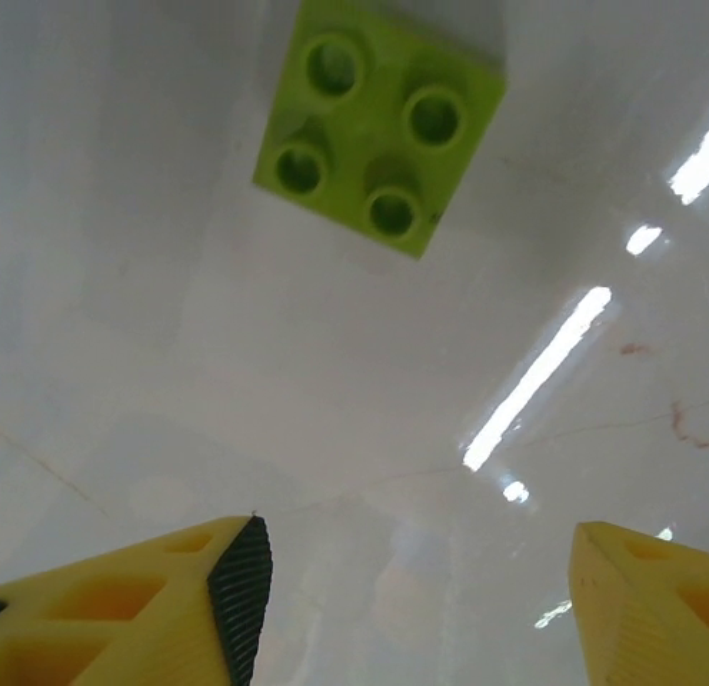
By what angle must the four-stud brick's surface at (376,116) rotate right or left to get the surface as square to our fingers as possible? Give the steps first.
Normal (right, down, forward): [-0.18, 0.53, -0.83]
Fingers: [0.10, -0.45, 0.89]
Result: Turn it 5° right.
